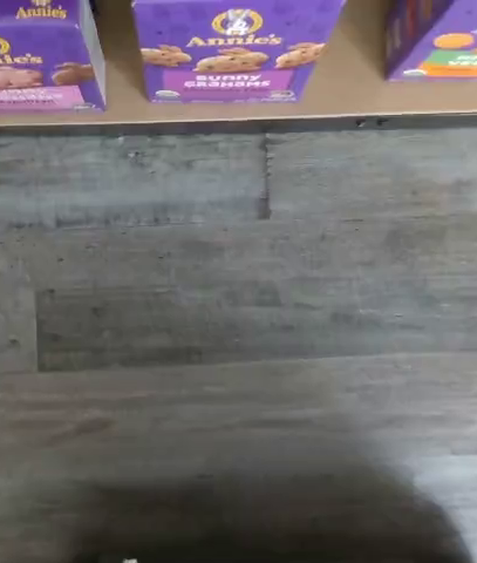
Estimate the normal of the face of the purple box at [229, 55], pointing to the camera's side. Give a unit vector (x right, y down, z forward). (0.02, 1.00, -0.08)
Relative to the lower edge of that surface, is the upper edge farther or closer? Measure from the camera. Closer
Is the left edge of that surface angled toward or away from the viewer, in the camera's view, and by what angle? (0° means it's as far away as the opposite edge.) Toward by 4 degrees
